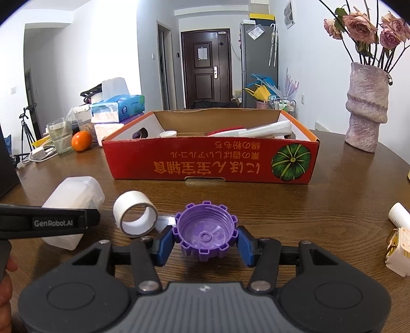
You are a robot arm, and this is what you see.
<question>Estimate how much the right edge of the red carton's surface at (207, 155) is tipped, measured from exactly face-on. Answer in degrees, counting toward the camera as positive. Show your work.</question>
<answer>Normal (right, down, forward): (-0.12, 0.52, -0.85)
Result: 7</answer>
